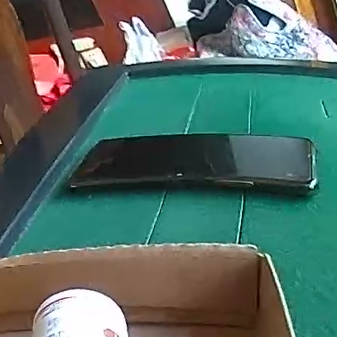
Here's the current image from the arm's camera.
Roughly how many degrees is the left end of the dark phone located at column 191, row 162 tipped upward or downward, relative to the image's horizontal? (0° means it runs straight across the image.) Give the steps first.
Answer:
Ends: left column 63, row 171; right column 318, row 168
Result: 1° down
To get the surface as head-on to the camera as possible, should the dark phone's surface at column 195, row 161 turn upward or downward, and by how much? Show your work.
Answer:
Normal (right, down, forward): x=-0.21, y=-0.87, z=-0.44
Result: turn it 64° down
